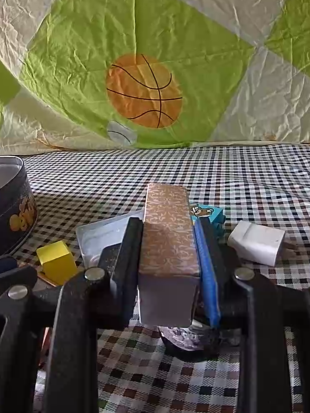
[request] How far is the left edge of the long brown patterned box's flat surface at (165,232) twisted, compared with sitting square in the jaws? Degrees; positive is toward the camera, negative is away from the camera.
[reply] 2
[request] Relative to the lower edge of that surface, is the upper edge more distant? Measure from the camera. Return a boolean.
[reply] true
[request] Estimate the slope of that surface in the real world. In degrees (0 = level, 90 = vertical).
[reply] 6 degrees
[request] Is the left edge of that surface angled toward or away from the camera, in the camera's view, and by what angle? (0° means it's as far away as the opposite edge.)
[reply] toward by 3 degrees
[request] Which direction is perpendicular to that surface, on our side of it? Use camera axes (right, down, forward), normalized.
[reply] [0.01, -0.87, -0.49]
